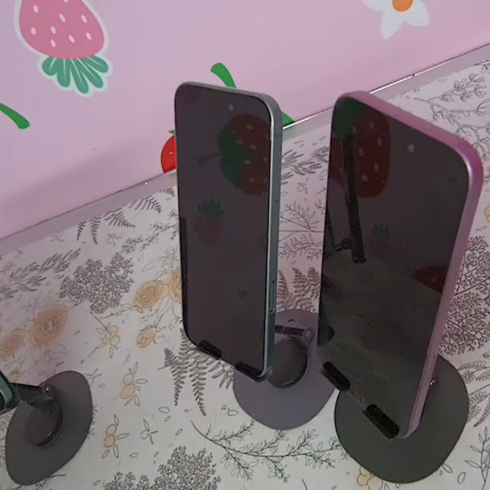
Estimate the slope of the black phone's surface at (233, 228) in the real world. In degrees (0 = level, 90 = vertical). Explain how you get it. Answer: Normal (right, down, forward): (-0.69, 0.23, -0.68)
Up: (-0.46, -0.54, -0.70)
Result: 48°
